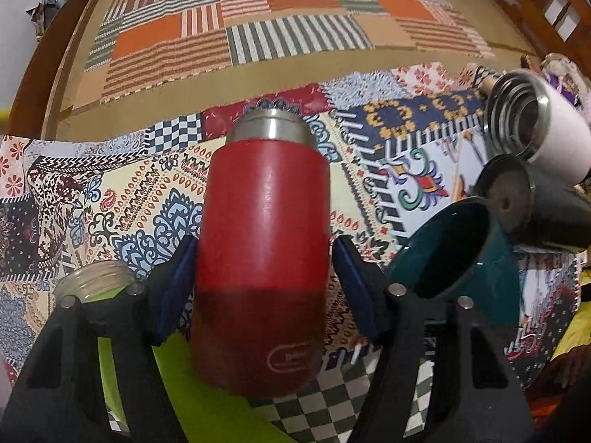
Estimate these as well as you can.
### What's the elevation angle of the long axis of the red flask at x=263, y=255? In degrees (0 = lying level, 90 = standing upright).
0°.

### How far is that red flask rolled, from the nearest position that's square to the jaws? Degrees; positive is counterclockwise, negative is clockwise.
-2

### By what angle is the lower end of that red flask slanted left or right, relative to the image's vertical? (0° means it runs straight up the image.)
Left by 2°.

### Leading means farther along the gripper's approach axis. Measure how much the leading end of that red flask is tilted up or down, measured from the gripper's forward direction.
Up by 56°.

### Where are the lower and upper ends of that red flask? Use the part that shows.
x=259, y=396 and x=268, y=109

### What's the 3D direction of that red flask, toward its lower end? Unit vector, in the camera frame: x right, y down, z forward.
[0.00, 0.99, -0.15]

